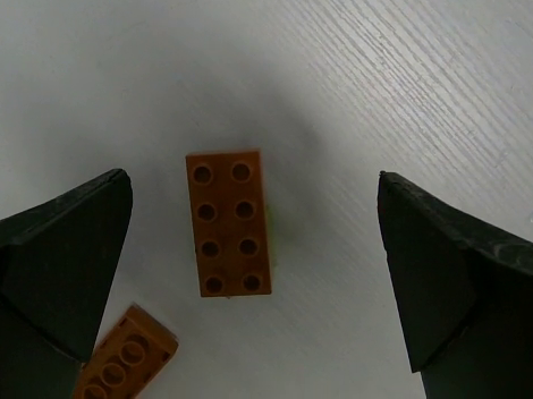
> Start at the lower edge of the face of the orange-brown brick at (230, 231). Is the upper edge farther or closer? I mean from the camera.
Closer
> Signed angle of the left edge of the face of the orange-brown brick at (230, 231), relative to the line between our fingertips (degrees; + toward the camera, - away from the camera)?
0
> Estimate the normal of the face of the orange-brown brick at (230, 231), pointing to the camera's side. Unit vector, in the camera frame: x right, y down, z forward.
[-0.01, 0.27, -0.96]
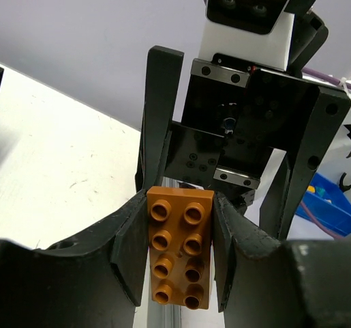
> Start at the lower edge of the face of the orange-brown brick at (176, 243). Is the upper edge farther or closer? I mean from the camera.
Closer
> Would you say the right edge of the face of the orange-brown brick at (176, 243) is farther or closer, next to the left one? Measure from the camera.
Closer
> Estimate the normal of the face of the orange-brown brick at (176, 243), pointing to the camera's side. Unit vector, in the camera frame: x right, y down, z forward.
[-0.16, 0.25, -0.95]
